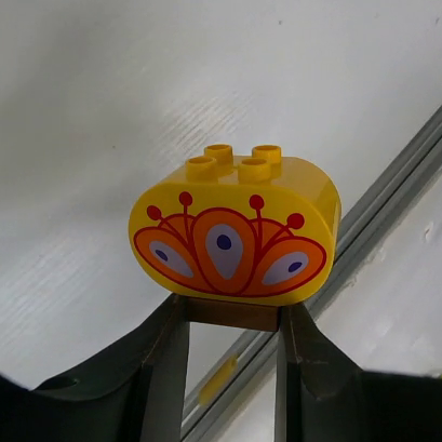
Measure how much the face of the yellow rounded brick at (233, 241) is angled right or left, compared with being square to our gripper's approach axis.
left by 13 degrees
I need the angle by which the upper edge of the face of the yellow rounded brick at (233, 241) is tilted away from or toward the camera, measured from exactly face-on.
toward the camera by 33 degrees
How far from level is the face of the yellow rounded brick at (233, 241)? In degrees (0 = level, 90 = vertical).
49 degrees
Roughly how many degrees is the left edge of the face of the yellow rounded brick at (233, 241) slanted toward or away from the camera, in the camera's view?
away from the camera by 16 degrees
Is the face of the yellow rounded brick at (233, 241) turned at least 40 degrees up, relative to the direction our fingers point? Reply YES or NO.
NO
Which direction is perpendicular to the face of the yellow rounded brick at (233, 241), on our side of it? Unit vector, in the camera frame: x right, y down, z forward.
[-0.26, 0.49, -0.83]
